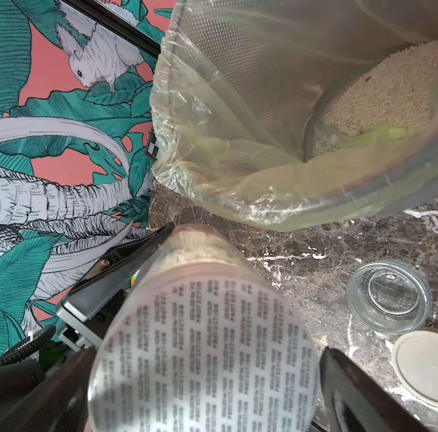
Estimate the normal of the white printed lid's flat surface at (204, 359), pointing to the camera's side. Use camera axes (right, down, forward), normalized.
(0.15, 0.05, -0.99)

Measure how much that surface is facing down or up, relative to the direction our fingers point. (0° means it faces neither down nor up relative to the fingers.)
22° up

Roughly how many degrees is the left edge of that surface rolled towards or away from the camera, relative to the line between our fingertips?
6° towards the camera

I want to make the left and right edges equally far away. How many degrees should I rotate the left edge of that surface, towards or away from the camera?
turn it 6° away from the camera

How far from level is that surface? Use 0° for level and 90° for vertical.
52°

